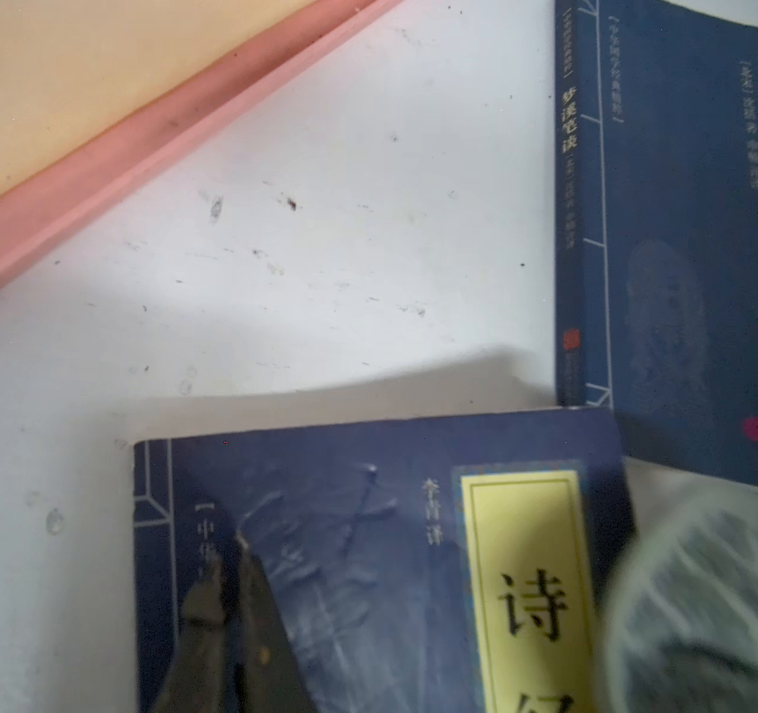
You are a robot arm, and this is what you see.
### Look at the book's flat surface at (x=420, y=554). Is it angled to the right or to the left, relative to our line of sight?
Right

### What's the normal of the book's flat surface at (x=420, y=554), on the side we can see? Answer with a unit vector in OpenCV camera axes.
(0.40, -0.17, -0.90)

